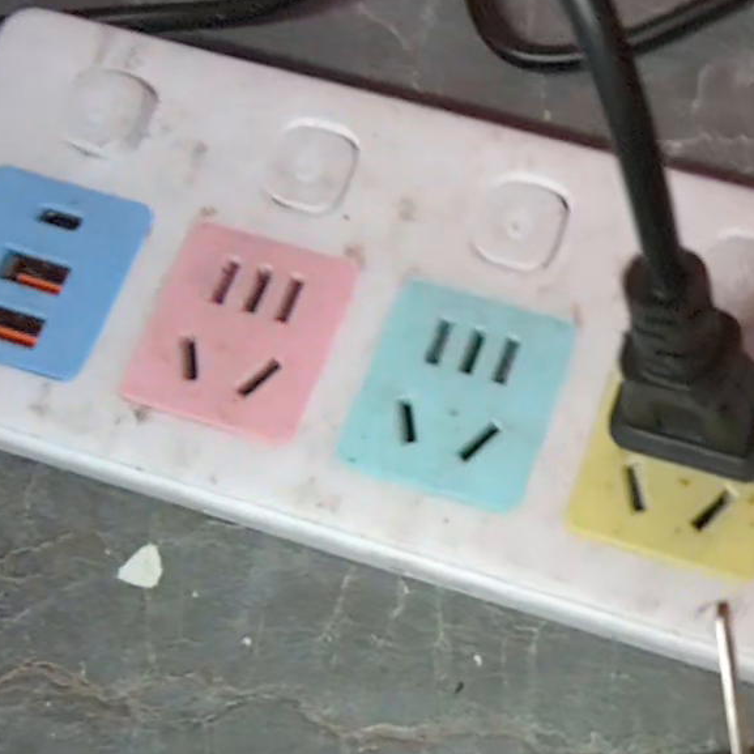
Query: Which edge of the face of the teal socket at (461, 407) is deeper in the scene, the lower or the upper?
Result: Upper
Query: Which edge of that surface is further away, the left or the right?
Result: Left
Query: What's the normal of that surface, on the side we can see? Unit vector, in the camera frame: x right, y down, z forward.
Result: x=-0.47, y=-0.38, z=-0.80
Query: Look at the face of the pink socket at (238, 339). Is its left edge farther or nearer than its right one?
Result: Farther
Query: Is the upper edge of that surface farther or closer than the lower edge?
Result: Farther
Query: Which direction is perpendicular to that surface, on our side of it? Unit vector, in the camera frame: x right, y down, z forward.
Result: x=-0.47, y=-0.38, z=-0.80
